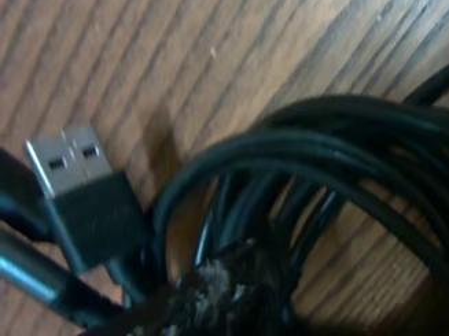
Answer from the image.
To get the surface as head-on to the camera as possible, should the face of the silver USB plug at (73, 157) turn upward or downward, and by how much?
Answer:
Turn it downward by 9 degrees.
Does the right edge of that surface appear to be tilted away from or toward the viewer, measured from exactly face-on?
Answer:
Away from the viewer.
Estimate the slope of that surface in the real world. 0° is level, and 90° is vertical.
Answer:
66 degrees.
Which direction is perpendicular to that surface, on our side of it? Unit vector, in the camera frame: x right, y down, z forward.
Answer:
x=0.52, y=-0.13, z=-0.84
